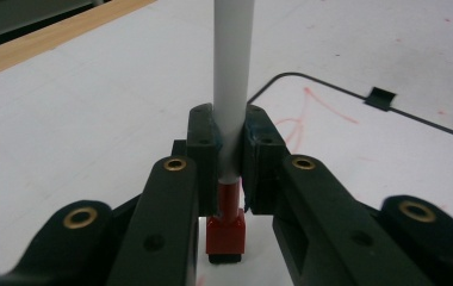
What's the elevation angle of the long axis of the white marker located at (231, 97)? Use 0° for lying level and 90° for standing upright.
70 degrees
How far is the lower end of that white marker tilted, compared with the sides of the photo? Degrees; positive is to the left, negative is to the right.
1
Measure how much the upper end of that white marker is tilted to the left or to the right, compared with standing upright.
left by 1 degree
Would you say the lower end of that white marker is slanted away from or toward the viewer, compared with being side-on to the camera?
away
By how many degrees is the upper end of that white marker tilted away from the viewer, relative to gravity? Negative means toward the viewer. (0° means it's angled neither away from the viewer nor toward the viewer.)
20
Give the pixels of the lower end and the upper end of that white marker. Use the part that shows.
(229, 184) and (232, 0)
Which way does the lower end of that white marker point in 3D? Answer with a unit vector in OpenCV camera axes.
(-0.01, 0.88, 0.48)
